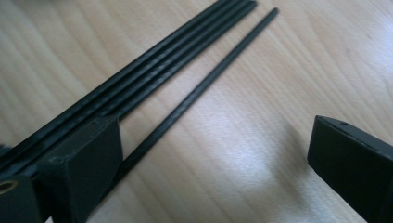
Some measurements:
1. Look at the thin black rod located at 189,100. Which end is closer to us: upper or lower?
lower
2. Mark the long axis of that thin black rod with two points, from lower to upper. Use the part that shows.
104,189 and 277,9
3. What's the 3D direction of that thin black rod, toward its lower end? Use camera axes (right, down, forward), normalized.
(-0.66, 0.71, -0.24)
